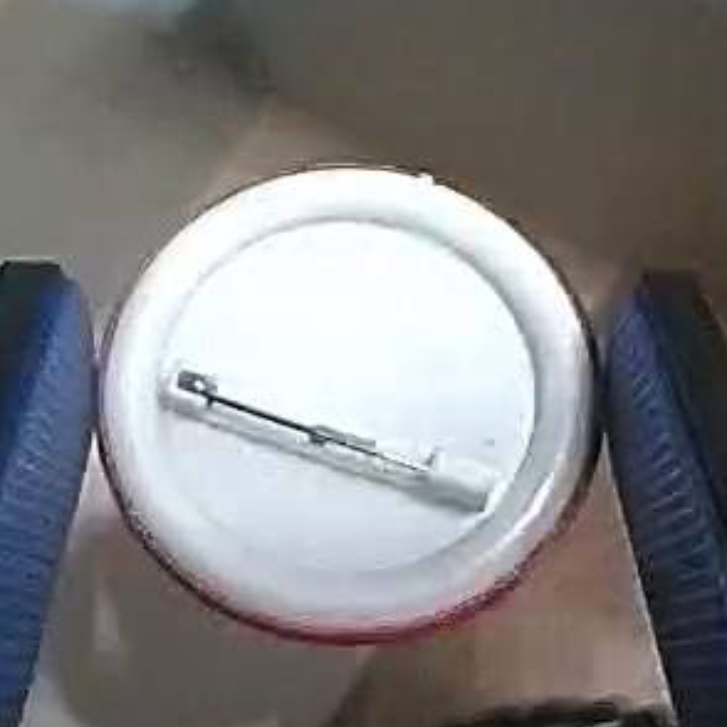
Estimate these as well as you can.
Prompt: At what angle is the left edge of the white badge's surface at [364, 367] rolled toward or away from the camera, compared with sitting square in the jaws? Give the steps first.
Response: Normal (right, down, forward): x=0.00, y=-0.30, z=-0.95
Line between the fingertips: x=1.00, y=0.00, z=0.01
Result: 1° away from the camera

